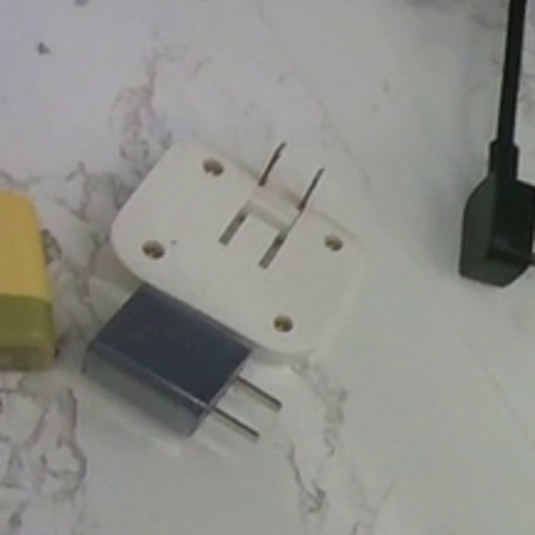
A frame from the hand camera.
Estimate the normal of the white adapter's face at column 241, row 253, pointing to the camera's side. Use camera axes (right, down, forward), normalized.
(0.21, -0.40, -0.89)
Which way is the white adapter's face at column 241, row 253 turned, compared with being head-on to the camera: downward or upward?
Upward.
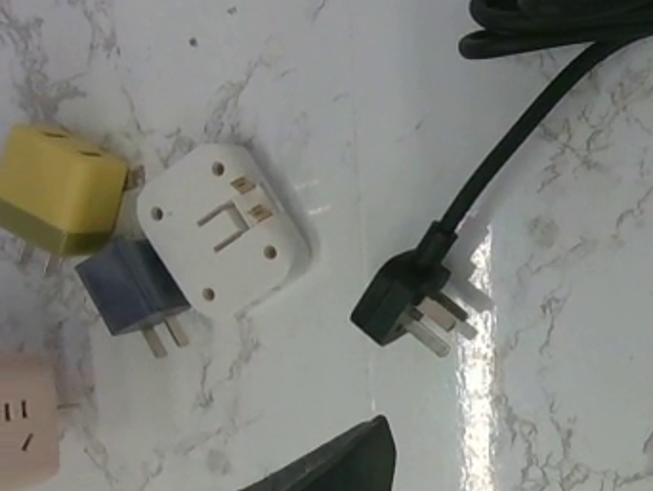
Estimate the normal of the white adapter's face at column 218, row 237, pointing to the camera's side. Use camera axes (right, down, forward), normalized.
(-0.47, 0.08, -0.88)
